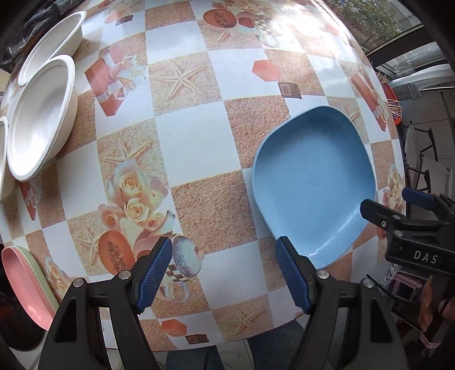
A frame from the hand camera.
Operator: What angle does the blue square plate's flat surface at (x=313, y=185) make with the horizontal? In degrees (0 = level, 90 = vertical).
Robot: 1 deg
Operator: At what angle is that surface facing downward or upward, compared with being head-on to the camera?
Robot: 3 deg down
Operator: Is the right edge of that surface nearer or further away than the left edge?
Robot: further away
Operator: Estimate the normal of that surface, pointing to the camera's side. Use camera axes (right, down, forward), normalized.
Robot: (0.14, 0.04, -0.99)
